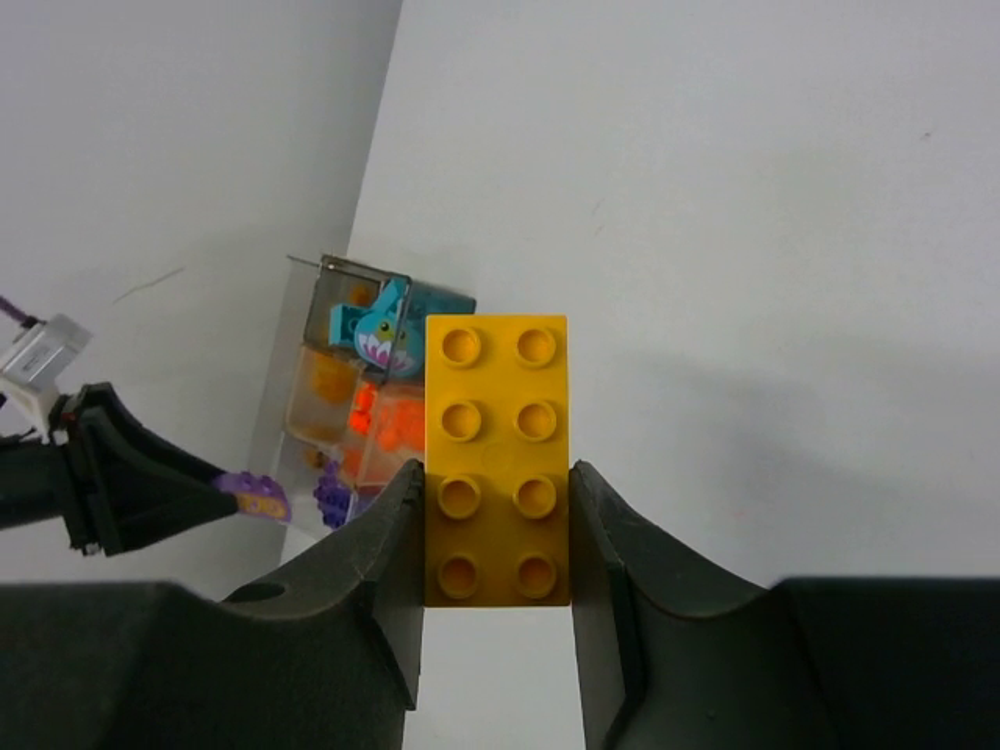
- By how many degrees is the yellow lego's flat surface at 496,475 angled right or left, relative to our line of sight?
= right by 1°
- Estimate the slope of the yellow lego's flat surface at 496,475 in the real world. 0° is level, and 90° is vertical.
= 50°
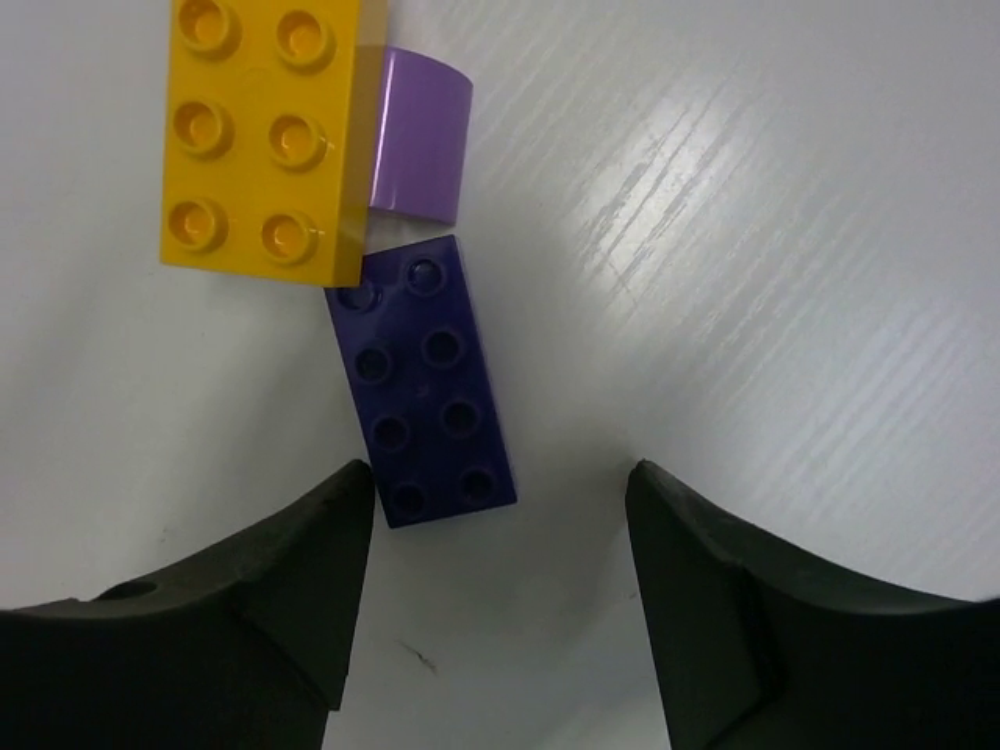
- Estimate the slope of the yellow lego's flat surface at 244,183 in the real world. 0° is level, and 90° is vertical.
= 1°
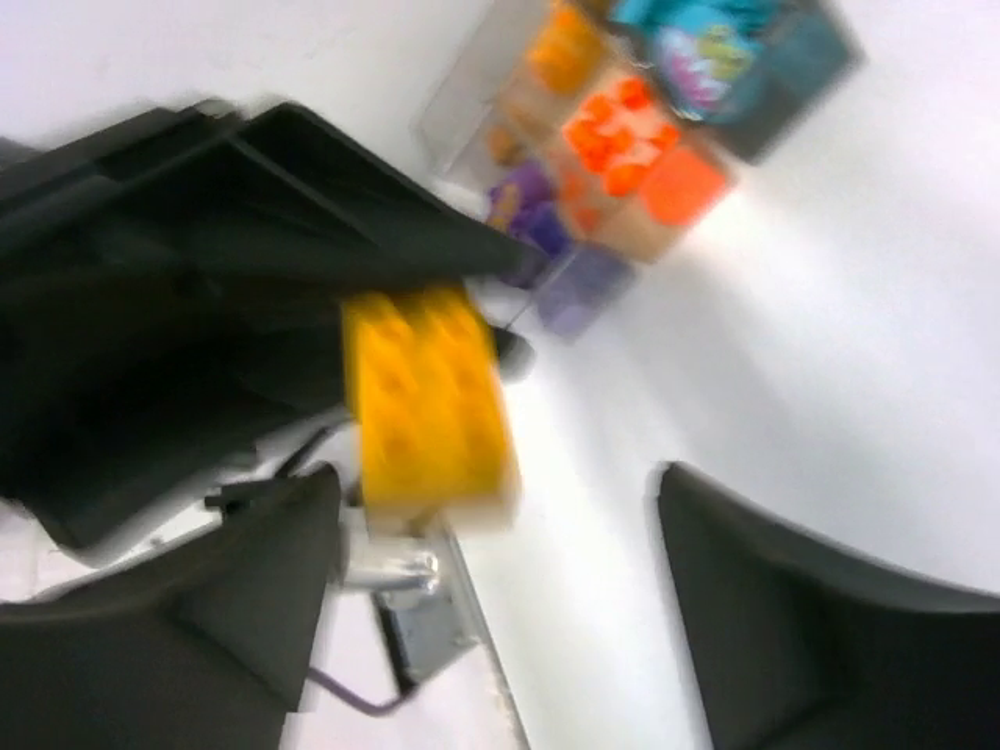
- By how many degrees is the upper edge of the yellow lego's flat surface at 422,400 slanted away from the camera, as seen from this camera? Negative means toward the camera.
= 28
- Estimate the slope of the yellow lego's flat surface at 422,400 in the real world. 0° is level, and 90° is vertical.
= 49°
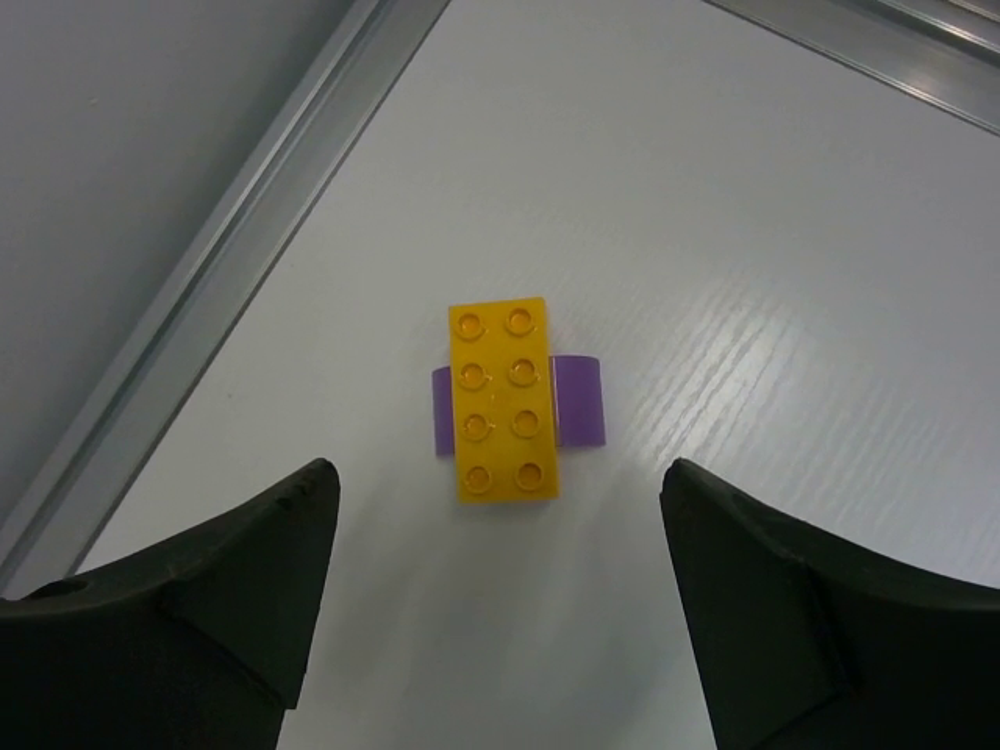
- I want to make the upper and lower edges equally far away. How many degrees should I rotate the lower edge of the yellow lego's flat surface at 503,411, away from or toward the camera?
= turn it away from the camera by 1°
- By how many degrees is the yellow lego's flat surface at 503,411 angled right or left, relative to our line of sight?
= left by 6°
